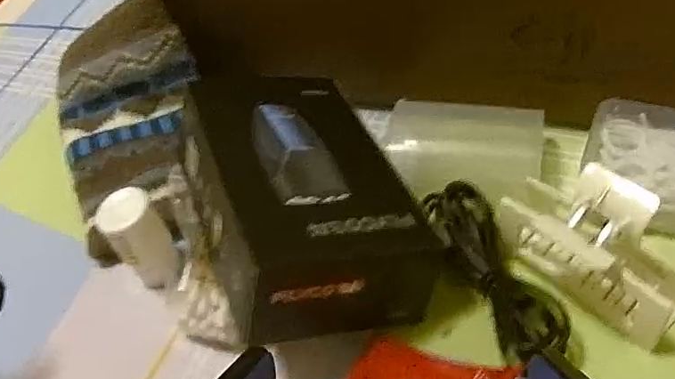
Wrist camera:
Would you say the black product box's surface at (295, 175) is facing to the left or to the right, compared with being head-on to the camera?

To the right

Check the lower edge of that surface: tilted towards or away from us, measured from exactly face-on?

Towards us

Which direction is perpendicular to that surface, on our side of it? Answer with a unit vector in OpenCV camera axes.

(0.19, -0.77, -0.61)

